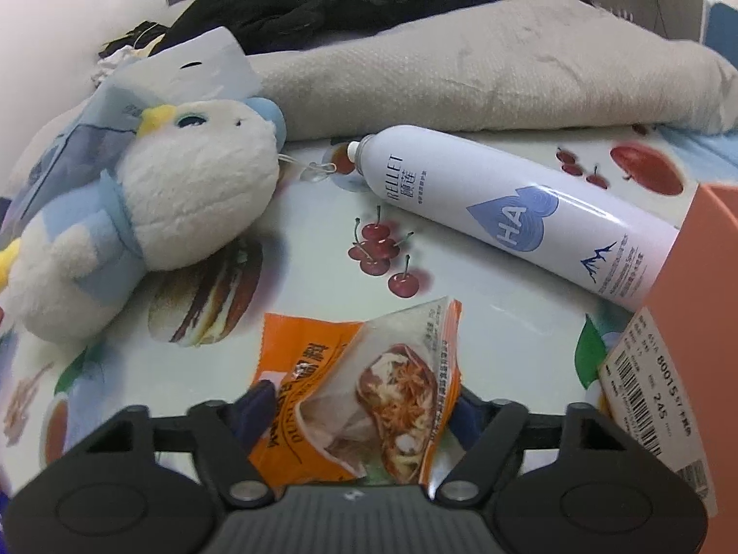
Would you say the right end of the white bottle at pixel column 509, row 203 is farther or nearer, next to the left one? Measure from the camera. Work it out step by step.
Ends: right column 660, row 279; left column 347, row 148
Axis, left to right (right, down, forward): (0.83, 0.40, -0.39)
Result: Nearer.
